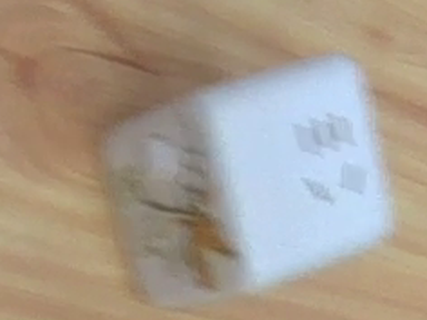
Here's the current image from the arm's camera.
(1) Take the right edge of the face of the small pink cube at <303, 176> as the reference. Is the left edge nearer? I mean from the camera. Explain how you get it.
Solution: Normal (right, down, forward): x=0.60, y=-0.16, z=-0.78
Result: Yes.
